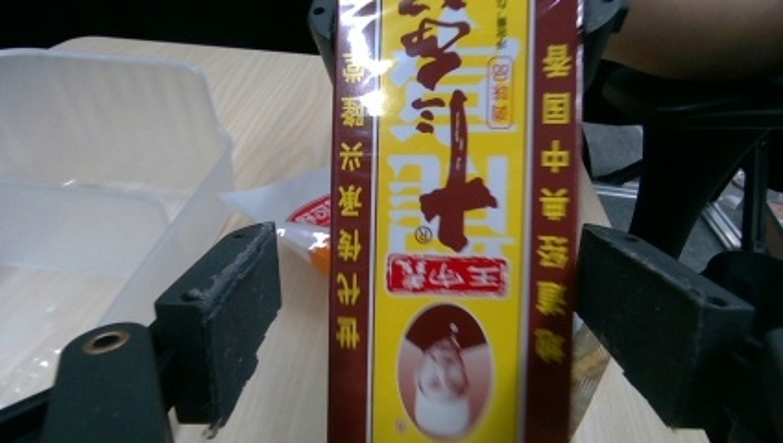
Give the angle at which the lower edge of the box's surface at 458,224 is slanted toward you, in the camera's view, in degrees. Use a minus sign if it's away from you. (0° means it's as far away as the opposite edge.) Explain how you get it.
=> Normal (right, down, forward): [-0.11, 0.00, -0.99]
Result: 0
